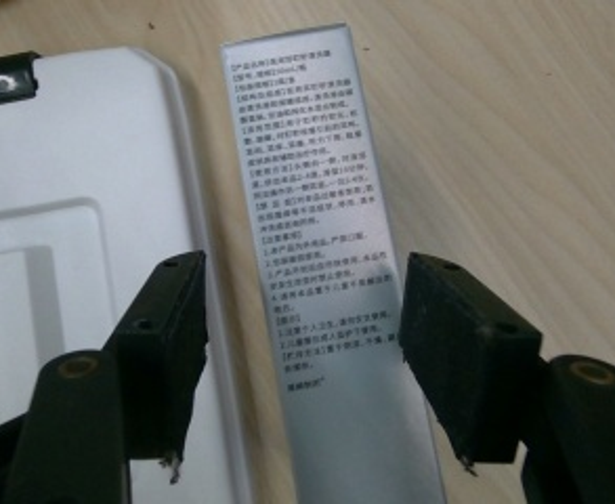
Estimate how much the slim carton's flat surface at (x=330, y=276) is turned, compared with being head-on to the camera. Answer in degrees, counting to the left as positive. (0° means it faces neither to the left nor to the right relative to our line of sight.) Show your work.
Normal (right, down, forward): [0.08, -0.11, -0.99]
Result: -8

